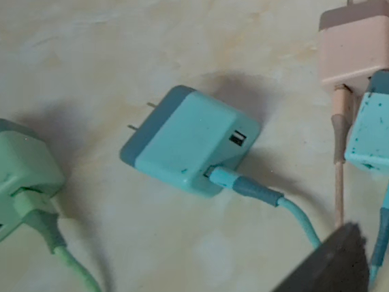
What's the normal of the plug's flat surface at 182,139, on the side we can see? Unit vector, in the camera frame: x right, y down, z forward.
(-0.51, -0.35, -0.78)
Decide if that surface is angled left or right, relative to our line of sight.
Left.
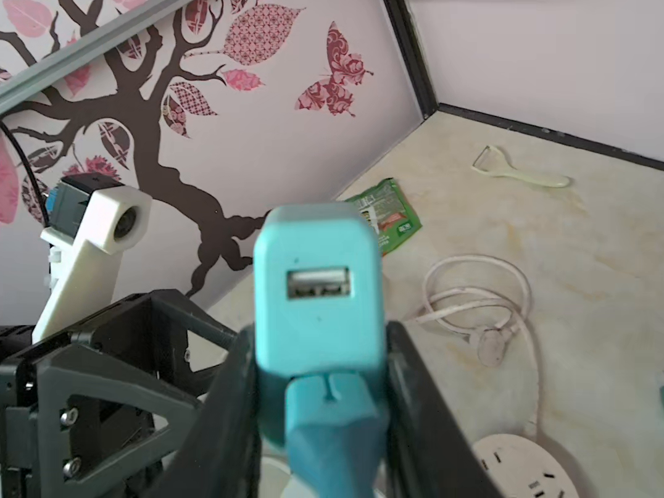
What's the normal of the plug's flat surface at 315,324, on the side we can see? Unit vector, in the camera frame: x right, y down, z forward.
(0.07, 0.18, -0.98)
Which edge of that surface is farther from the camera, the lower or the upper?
Lower.
